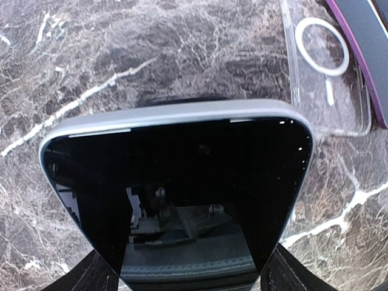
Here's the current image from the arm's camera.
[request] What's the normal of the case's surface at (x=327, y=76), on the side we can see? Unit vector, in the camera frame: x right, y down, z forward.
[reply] [-0.03, -0.05, -1.00]
